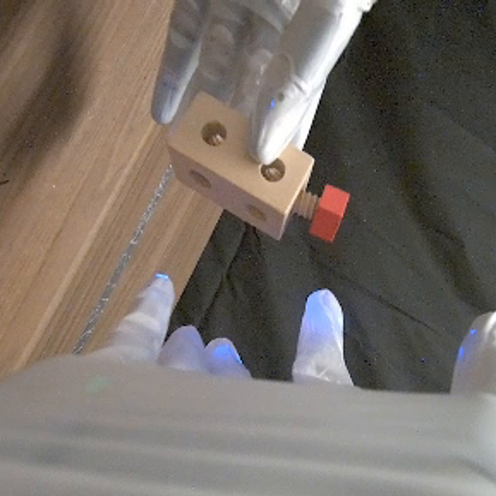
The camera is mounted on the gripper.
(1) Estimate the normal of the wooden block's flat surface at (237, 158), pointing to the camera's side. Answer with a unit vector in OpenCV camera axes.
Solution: [0.01, -0.32, -0.95]
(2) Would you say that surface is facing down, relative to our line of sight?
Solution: No
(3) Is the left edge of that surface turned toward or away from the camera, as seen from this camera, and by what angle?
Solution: 1 degree away
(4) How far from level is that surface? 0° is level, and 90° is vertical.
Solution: 87 degrees
